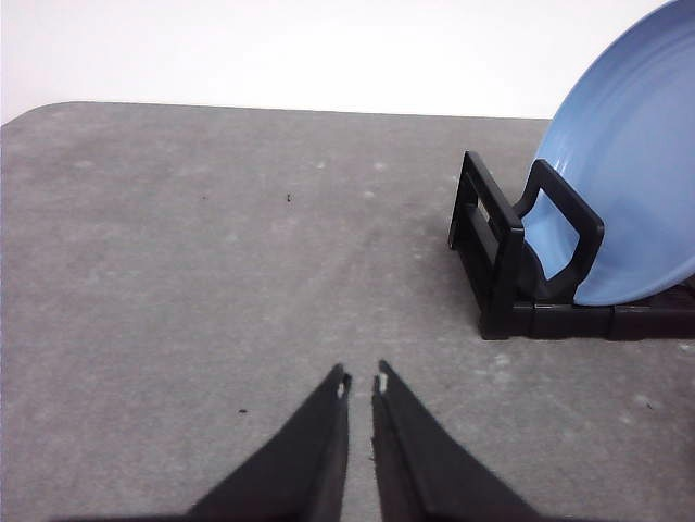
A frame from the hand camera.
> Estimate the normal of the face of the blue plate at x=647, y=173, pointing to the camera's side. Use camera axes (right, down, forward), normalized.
[-0.92, -0.30, -0.25]
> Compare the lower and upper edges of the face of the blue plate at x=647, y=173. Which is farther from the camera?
the upper edge
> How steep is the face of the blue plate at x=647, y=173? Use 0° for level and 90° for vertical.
69 deg
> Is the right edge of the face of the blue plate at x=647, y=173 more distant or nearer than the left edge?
nearer
